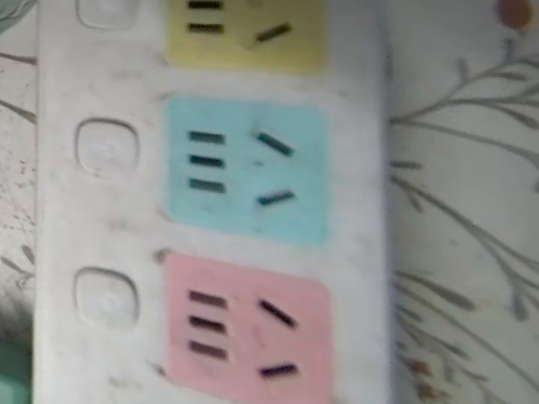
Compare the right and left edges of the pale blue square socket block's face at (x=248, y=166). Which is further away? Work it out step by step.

Normal (right, down, forward): [0.19, 0.17, -0.97]
Result: The right edge.

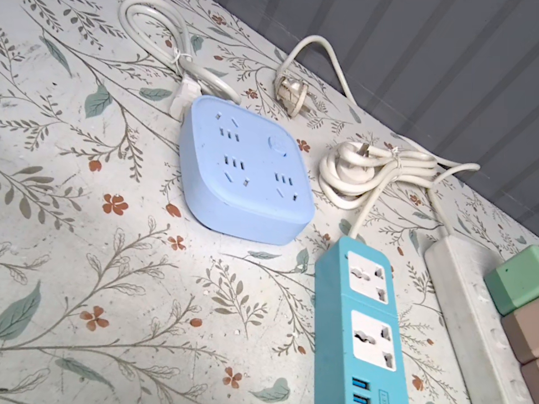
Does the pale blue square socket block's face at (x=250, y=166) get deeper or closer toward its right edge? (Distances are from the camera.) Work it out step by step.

Normal (right, down, forward): [0.52, -0.61, -0.59]
Result: Deeper.

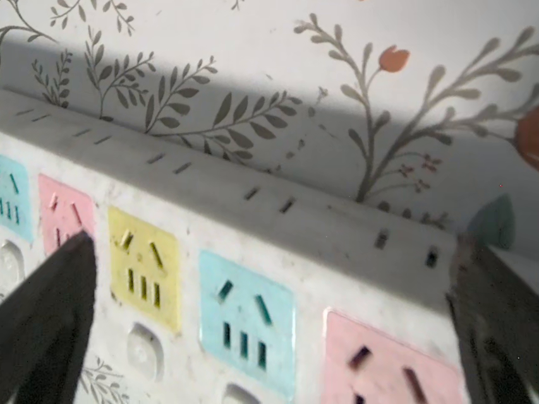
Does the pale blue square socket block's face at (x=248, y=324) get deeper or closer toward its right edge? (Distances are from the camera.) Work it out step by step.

Normal (right, down, forward): [-0.47, 0.46, -0.75]
Result: Closer.

